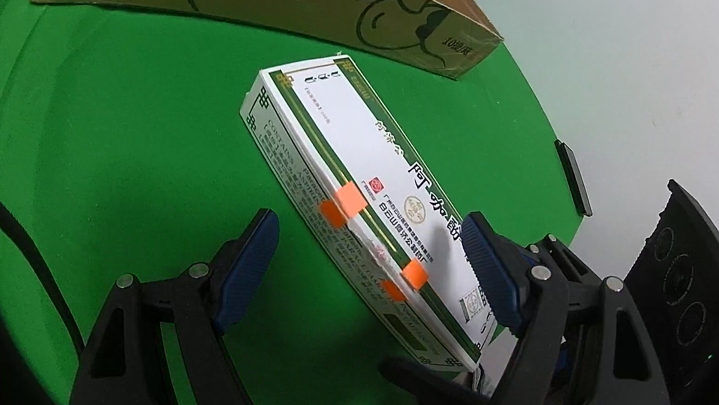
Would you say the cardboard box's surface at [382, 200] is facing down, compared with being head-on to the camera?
No
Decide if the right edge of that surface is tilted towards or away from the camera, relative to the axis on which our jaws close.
Away
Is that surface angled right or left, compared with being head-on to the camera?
Right
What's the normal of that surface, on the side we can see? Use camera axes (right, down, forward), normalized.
[0.52, -0.30, -0.80]
